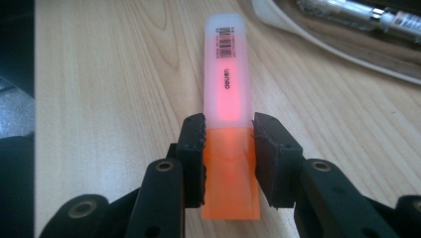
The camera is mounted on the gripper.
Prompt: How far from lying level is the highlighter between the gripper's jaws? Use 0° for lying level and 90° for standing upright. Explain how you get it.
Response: Ends: lower (x=235, y=219); upper (x=221, y=14)
Axis, upper to lower (right, down, forward): (0.02, 0.89, -0.46)
Up: (-0.09, -0.41, -0.91)
Result: 3 deg

